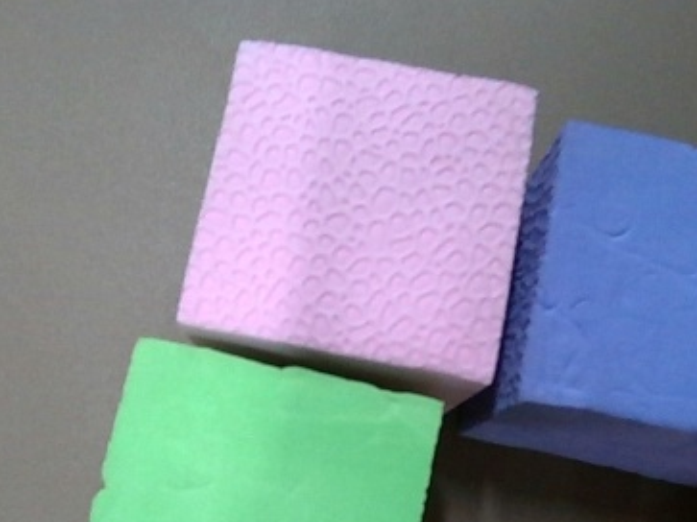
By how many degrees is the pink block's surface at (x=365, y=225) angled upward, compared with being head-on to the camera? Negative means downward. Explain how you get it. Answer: Normal (right, down, forward): [0.03, -0.33, -0.94]
Result: 22
